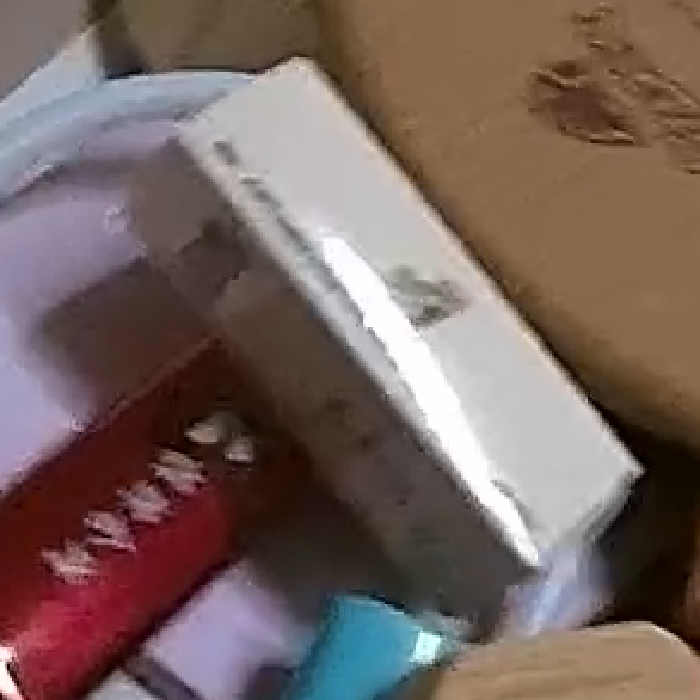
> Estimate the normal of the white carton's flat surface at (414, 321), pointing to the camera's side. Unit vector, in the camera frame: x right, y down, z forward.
x=0.29, y=-0.44, z=-0.85
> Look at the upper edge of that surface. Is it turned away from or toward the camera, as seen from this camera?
away
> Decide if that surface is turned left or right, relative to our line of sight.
right
